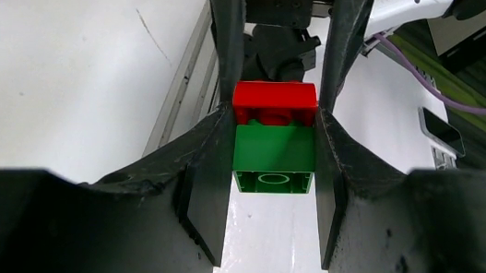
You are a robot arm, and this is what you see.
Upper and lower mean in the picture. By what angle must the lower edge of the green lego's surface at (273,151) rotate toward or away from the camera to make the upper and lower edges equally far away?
Turn it 2 degrees away from the camera.

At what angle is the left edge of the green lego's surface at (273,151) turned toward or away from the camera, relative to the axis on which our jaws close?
3 degrees toward.

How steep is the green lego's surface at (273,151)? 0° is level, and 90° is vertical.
41 degrees.

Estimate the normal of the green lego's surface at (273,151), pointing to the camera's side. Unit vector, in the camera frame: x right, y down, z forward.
[-0.08, -0.07, -0.99]

